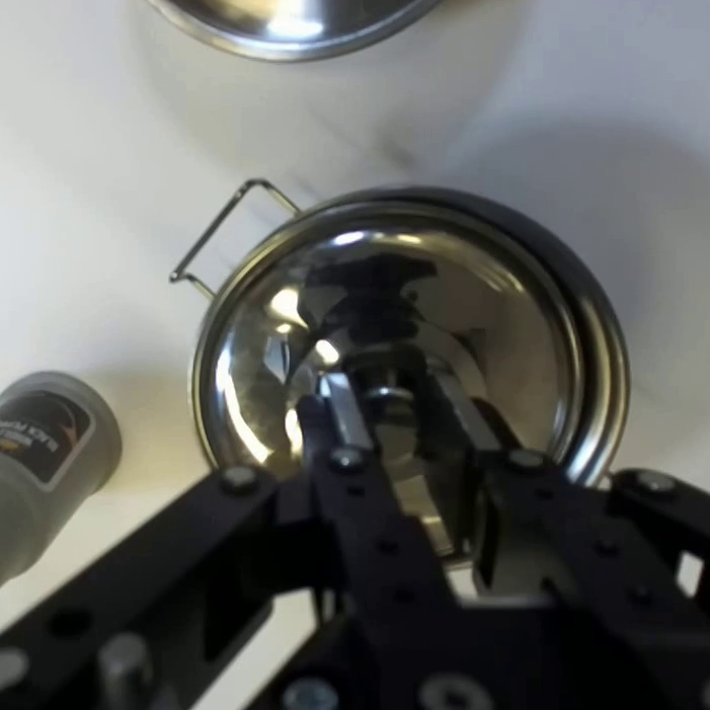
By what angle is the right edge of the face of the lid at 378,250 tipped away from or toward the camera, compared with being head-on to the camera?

3 degrees toward the camera

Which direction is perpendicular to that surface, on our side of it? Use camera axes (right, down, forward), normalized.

x=-0.09, y=0.22, z=-0.97

